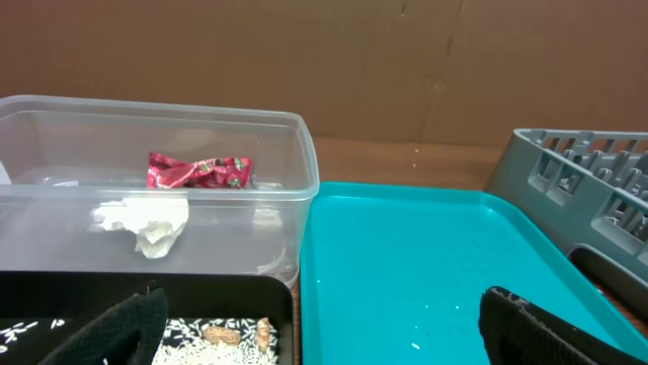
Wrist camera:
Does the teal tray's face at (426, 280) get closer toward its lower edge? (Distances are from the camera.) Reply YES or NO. YES
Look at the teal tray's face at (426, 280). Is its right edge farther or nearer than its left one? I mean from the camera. farther
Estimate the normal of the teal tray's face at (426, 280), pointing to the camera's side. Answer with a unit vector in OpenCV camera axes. [0.13, -0.85, -0.51]
